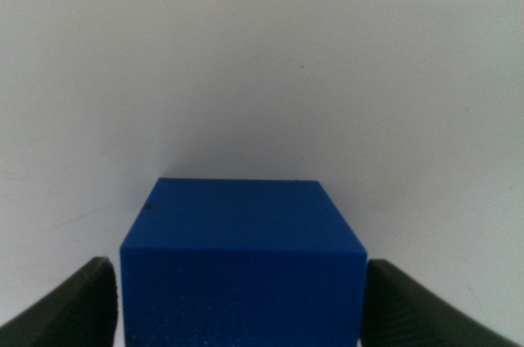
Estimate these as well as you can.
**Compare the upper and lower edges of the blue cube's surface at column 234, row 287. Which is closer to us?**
the upper edge

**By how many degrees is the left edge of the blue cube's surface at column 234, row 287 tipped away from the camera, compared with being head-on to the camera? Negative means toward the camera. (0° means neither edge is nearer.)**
-3

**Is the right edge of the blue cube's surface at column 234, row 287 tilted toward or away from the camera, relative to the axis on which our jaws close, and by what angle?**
0 degrees

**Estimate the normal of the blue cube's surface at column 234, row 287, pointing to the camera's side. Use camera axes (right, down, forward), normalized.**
x=0.10, y=0.30, z=-0.95

